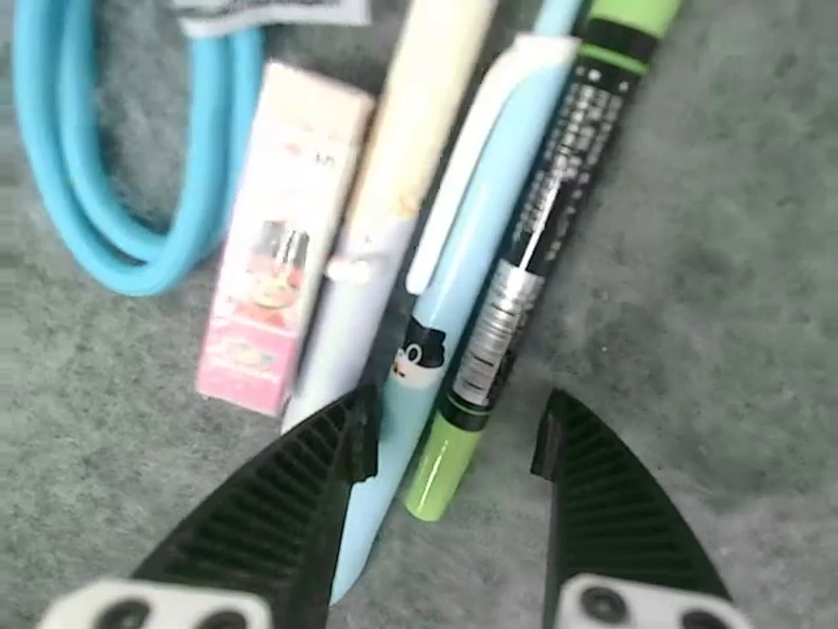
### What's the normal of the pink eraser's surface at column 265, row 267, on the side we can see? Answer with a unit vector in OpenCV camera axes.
x=0.01, y=0.36, z=-0.93

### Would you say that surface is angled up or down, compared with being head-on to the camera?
down

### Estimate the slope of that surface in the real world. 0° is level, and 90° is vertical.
2 deg

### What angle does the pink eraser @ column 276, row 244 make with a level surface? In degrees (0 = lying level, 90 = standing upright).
2 deg

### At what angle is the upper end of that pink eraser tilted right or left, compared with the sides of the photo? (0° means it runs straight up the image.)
15 deg right

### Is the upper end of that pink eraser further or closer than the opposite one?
closer

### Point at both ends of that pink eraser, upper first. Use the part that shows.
column 320, row 75 and column 231, row 408

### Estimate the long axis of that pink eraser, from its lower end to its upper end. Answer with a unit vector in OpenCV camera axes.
x=0.33, y=-0.88, z=-0.33

